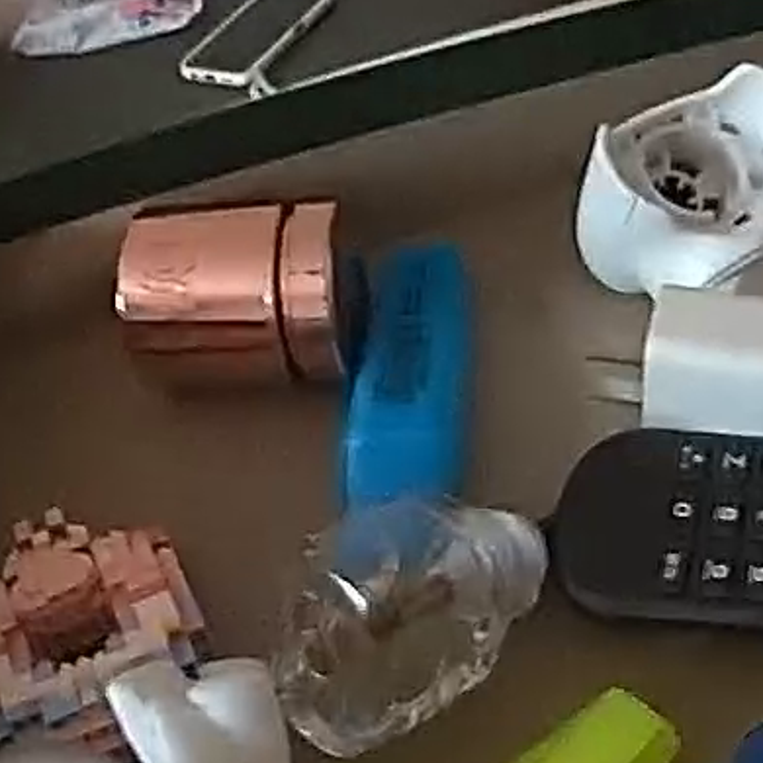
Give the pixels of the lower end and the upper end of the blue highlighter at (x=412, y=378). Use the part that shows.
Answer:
(x=394, y=517) and (x=428, y=238)
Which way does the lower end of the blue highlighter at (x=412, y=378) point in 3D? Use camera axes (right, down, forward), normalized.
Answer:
[-0.10, 0.65, -0.75]
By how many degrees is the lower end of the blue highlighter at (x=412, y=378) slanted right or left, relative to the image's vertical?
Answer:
7 degrees left.
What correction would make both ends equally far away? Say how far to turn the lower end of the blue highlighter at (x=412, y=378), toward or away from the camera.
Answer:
Turn it 50 degrees away from the camera.
